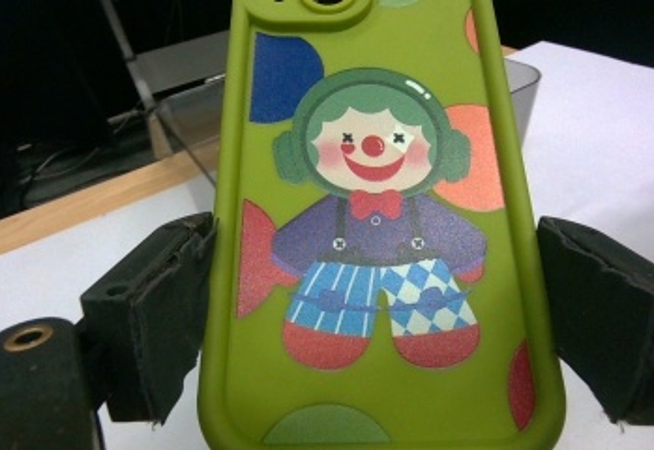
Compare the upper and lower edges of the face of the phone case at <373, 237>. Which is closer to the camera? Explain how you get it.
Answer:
Normal (right, down, forward): [-0.03, -0.28, -0.96]
Result: The lower edge.
